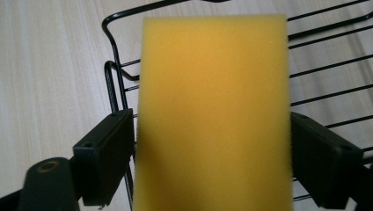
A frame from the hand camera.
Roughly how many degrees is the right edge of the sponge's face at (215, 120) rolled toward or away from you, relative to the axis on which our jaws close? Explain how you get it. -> Normal (right, down, forward): [-0.05, -0.14, -0.99]
Line between the fingertips: [1.00, 0.01, 0.01]
Result: toward by 3°
